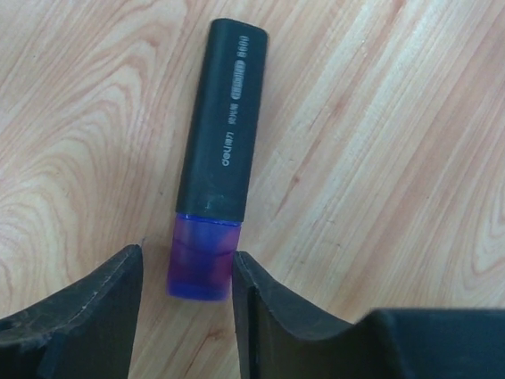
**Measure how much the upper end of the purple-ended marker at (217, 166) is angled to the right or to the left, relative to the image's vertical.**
10° right

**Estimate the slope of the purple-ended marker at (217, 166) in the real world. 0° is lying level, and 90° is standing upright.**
0°

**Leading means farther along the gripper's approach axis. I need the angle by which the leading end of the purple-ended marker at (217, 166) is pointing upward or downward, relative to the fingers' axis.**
45° up

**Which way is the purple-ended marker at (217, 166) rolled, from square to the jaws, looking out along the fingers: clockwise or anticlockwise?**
clockwise

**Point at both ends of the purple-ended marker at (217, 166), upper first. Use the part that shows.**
(242, 21) and (194, 299)

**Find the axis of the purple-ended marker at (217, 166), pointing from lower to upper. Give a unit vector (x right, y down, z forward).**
[0.18, -0.98, -0.01]

